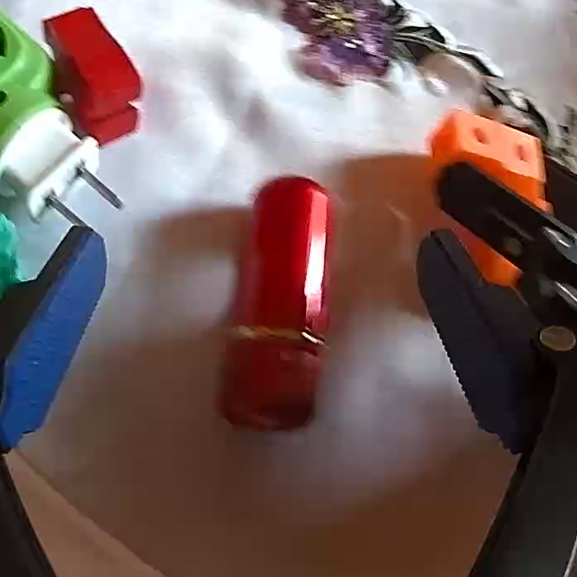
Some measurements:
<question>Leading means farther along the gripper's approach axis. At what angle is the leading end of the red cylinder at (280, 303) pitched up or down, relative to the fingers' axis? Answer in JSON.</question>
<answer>{"direction": "up", "degrees": 41}</answer>
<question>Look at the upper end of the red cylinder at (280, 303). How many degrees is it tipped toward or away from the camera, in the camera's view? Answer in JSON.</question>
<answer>{"direction": "away", "degrees": 12}</answer>
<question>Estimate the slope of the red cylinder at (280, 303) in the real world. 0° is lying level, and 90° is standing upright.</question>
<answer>4 deg</answer>
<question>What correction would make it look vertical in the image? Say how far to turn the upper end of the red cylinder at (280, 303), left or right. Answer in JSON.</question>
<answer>{"turn": "left", "degrees": 7}</answer>
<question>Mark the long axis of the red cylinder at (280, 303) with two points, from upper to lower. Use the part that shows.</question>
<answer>(295, 176) and (263, 429)</answer>
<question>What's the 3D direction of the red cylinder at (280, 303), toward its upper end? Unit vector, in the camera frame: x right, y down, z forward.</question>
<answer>(0.11, -0.97, 0.22)</answer>
